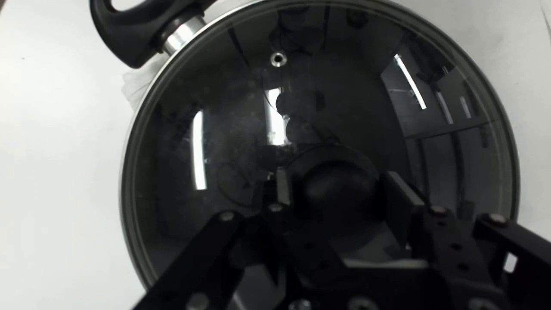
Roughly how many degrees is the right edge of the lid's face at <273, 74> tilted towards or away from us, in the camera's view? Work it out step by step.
Normal (right, down, forward): (0.04, 0.11, -0.99)
Result: away by 2°
